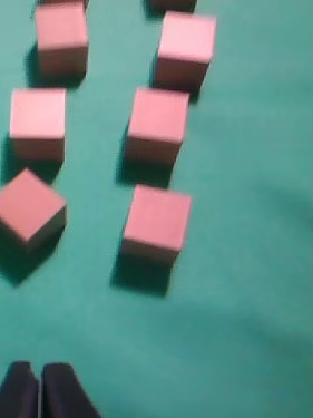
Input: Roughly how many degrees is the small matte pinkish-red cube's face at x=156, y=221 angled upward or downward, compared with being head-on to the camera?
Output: 25° up
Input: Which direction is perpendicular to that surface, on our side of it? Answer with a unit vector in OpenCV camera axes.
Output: x=0.13, y=-0.44, z=-0.89
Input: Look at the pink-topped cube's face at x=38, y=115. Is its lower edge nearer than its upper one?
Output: yes
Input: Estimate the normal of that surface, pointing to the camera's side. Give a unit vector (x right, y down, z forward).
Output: x=0.12, y=-0.42, z=-0.90
